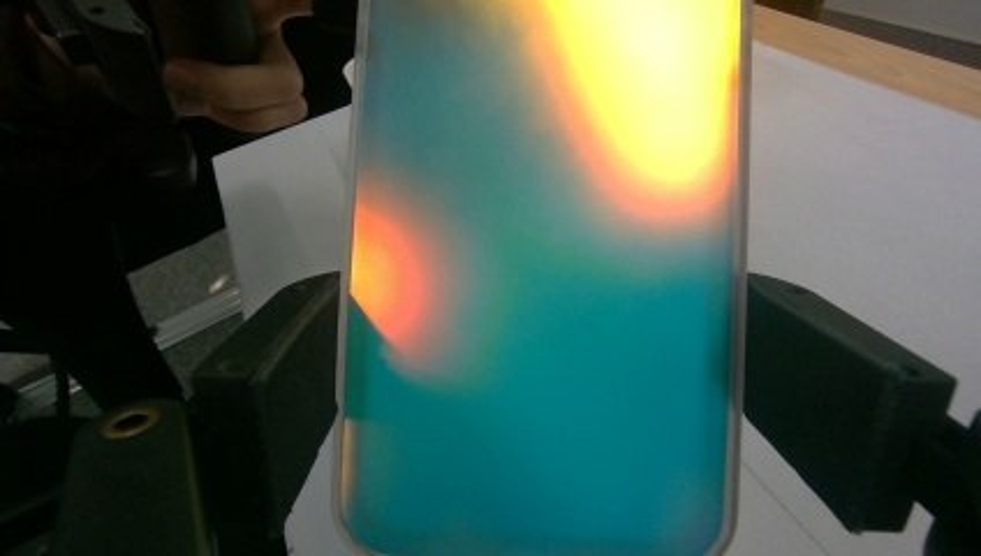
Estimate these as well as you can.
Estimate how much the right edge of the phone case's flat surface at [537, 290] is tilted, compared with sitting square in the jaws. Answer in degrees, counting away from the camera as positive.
-2
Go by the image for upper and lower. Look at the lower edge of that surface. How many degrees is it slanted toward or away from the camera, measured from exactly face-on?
0 degrees
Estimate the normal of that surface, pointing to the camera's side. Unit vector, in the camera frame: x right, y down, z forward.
x=-0.03, y=-0.03, z=-1.00
